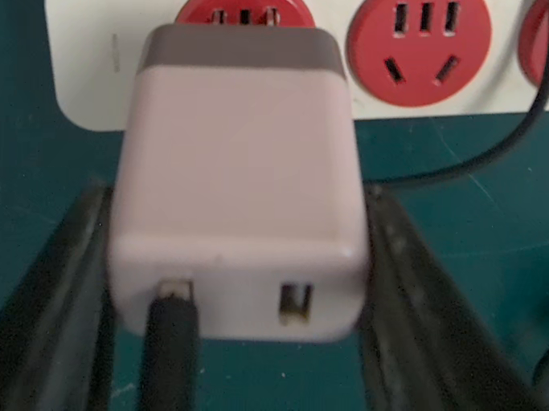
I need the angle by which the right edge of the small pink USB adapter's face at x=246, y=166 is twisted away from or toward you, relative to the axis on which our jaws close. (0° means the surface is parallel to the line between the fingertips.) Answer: away by 1°
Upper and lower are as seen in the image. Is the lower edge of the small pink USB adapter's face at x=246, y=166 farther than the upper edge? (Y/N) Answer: N
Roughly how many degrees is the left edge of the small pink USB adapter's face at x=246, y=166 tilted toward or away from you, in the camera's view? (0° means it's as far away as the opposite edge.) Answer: toward by 2°
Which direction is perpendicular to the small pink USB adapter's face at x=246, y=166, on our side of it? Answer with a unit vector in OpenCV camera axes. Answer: (0.07, -0.40, -0.91)
